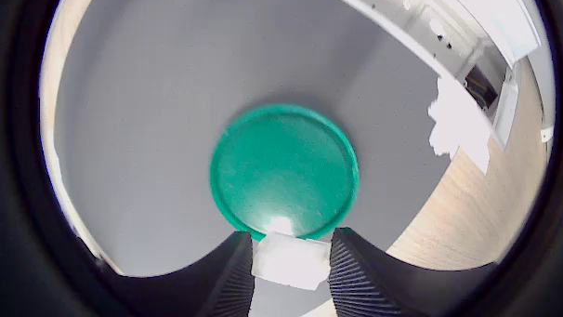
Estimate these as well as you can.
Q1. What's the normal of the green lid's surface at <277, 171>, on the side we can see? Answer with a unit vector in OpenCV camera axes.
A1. [-0.06, 0.14, -0.99]

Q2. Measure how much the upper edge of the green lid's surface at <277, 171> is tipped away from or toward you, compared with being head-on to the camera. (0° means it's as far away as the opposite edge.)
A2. toward me by 11 deg

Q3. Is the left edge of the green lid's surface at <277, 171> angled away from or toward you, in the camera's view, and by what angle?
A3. away from me by 4 deg

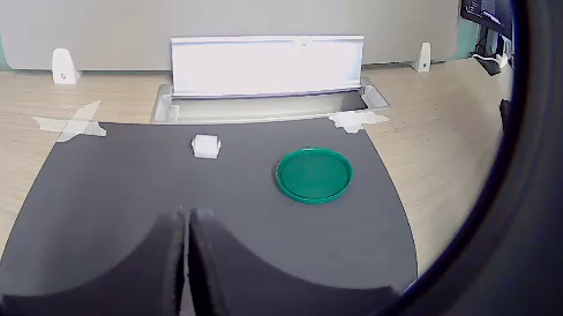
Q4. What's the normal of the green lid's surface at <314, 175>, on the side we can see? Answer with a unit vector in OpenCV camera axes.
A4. [0.10, -0.74, -0.66]

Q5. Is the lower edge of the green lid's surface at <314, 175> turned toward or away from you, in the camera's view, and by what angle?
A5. toward me by 45 deg

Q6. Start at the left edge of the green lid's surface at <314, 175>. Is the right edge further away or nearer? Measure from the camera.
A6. further away

